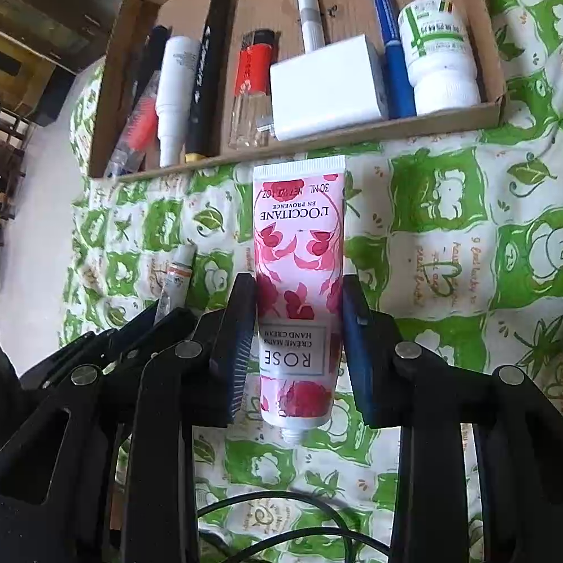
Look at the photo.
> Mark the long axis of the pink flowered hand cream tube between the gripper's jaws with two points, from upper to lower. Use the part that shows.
(x=299, y=155) and (x=301, y=433)
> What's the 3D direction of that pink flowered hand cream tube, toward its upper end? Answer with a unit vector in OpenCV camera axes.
x=0.01, y=-0.99, z=0.14
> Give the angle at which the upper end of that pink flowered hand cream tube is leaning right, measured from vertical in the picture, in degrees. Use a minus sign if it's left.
0
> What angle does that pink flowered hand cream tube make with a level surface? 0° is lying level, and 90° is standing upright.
2 degrees
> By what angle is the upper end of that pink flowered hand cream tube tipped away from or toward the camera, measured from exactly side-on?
away from the camera by 7 degrees
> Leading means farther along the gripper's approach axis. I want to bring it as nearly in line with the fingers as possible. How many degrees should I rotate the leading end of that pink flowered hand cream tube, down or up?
turn it down by 54 degrees
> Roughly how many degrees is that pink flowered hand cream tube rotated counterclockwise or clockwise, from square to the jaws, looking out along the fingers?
0 degrees
